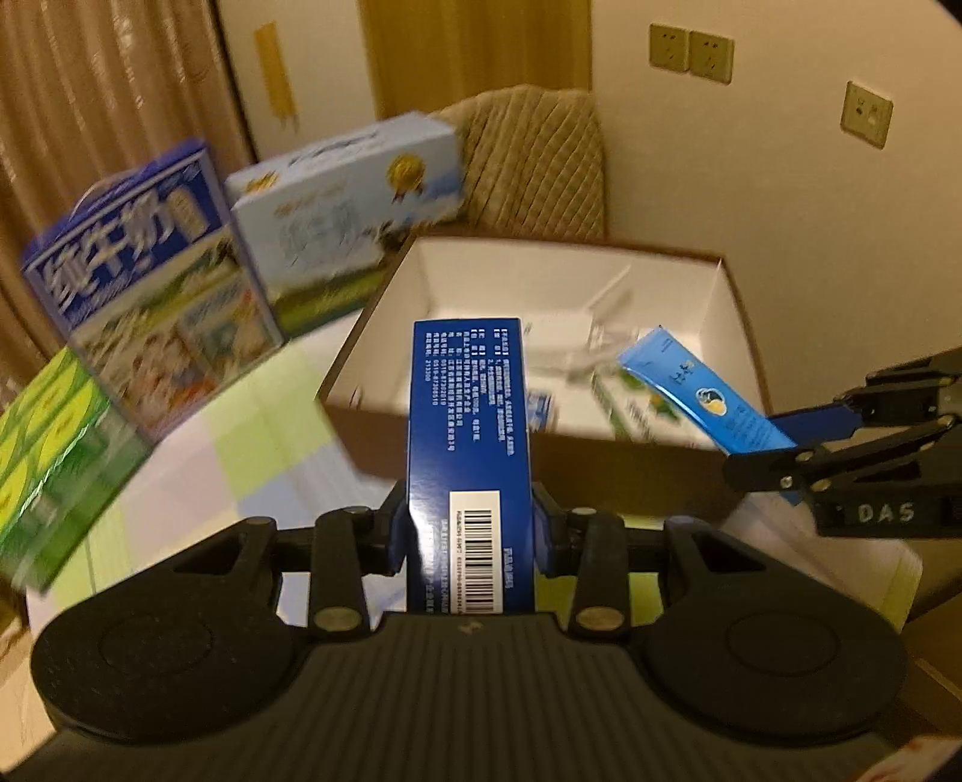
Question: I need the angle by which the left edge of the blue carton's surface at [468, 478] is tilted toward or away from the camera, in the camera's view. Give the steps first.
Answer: Normal (right, down, forward): [0.01, -0.39, -0.92]
Result: away by 1 degree

